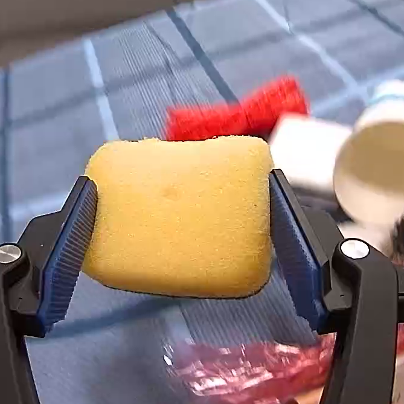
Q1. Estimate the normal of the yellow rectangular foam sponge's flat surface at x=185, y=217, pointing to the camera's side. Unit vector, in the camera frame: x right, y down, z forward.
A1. (-0.08, -0.39, -0.92)

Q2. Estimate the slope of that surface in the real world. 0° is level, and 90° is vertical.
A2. 9 degrees

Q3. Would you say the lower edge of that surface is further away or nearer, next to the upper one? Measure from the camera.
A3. nearer

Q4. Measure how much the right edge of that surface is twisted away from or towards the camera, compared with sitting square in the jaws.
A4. 9 degrees towards

